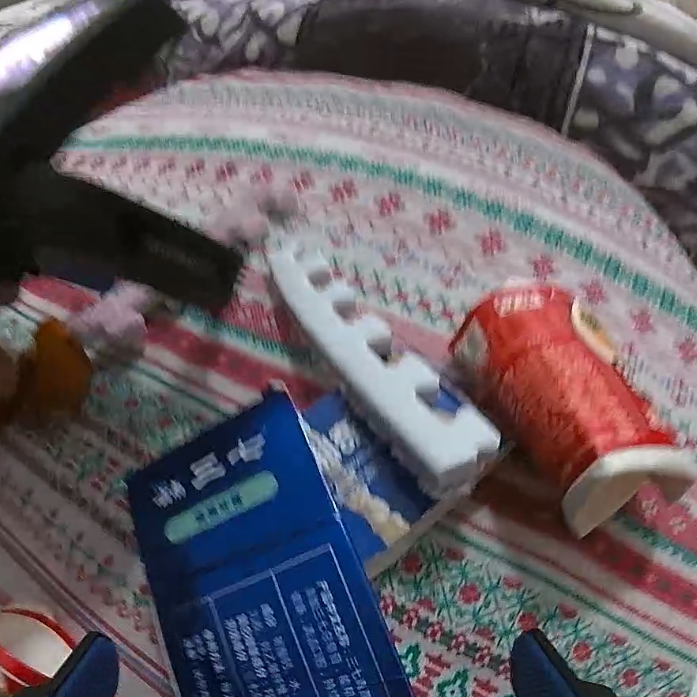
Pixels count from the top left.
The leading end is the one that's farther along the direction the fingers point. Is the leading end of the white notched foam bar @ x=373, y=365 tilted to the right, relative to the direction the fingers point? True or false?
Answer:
false
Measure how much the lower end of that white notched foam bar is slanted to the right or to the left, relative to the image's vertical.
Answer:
to the right by 39°
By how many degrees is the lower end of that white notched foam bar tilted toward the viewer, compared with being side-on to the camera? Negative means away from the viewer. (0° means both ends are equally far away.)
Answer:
47
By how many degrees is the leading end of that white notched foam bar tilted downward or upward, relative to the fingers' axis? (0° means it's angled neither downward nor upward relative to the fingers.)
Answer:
upward by 40°
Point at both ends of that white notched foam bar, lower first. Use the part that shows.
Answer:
x=468, y=486 and x=273, y=250
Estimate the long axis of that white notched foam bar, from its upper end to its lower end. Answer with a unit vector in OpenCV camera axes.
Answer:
(0.44, 0.55, -0.71)
